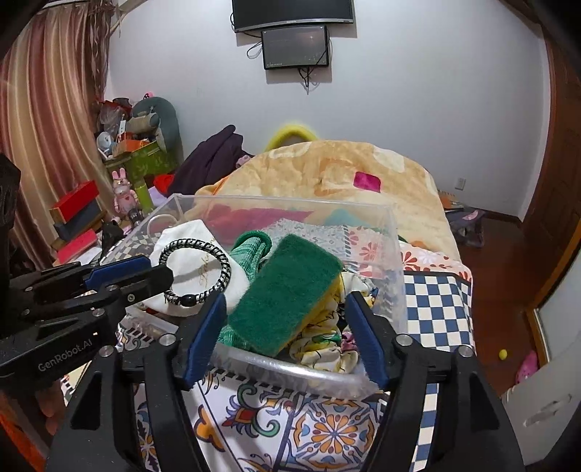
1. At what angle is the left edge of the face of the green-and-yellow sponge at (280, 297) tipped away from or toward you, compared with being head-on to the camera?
7° away from me
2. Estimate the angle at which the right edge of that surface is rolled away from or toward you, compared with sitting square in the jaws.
6° toward me
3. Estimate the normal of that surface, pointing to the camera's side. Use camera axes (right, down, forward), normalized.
x=-0.07, y=-0.33, z=-0.94
